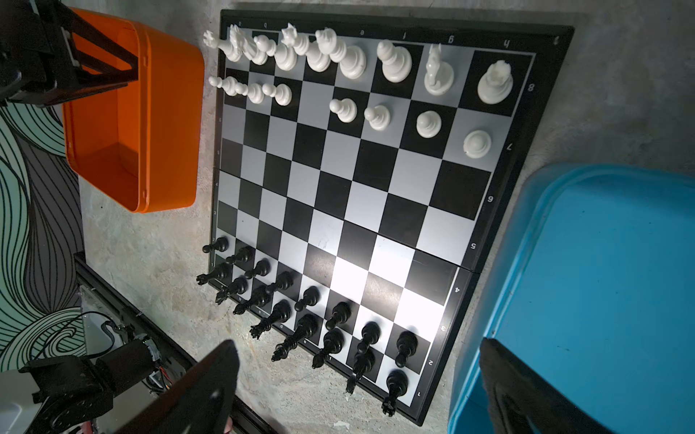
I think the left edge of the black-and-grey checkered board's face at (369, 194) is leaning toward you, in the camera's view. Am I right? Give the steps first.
Normal (right, down, forward): x=-0.46, y=0.18, z=-0.87
Result: no
